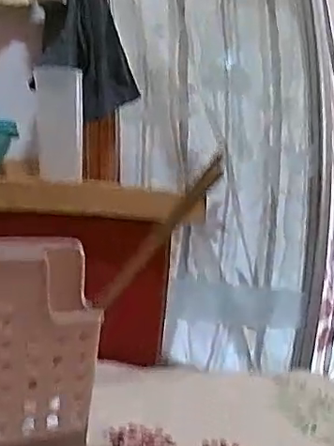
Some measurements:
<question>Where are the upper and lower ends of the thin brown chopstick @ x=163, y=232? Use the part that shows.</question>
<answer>x=226, y=156 and x=98, y=308</answer>
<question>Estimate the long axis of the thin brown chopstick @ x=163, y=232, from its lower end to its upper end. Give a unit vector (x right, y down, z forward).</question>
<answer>[0.65, -0.76, -0.04]</answer>
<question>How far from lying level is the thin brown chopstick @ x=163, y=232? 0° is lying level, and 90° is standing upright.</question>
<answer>54 degrees</answer>
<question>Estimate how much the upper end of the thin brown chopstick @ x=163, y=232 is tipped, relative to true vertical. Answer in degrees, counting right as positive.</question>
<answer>36</answer>
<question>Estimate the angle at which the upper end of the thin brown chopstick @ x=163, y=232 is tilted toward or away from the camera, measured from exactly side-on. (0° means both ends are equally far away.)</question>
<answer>3 degrees toward</answer>
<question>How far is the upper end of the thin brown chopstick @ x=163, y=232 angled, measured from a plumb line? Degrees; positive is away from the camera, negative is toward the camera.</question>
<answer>0</answer>
